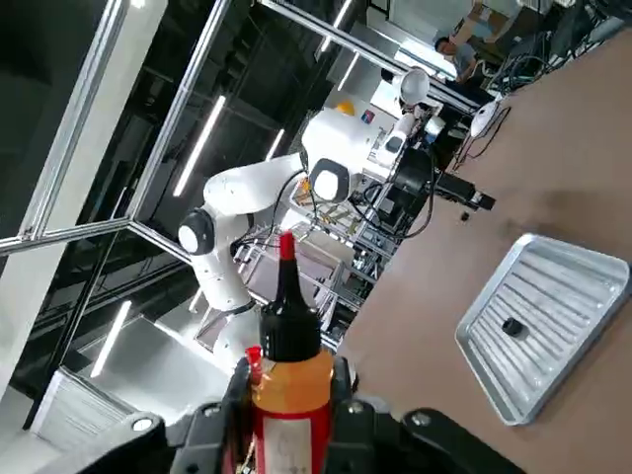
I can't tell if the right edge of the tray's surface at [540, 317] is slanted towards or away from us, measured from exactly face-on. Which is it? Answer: Towards us
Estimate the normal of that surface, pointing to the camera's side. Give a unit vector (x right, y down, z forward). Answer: (-0.86, -0.50, 0.04)
